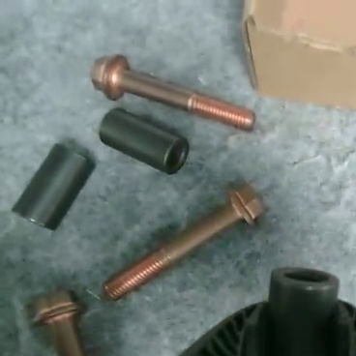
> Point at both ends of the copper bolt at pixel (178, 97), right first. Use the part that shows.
(254, 122) and (91, 70)
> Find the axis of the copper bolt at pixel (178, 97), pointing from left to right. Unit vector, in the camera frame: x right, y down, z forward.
(0.91, 0.28, -0.31)
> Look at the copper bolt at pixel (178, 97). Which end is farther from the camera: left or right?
The left end.
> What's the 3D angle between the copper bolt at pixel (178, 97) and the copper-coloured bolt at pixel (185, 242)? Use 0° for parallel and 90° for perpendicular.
52 degrees.
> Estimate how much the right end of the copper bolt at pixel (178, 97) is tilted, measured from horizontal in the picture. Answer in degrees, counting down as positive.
18
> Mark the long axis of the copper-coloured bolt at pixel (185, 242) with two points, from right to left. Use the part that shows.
(257, 195) and (105, 295)
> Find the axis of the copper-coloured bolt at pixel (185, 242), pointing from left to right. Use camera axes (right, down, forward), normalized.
(0.83, -0.56, -0.07)
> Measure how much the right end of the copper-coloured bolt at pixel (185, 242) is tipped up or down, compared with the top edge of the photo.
33 degrees up.
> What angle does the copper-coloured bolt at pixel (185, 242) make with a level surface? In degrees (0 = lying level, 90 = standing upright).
3 degrees.
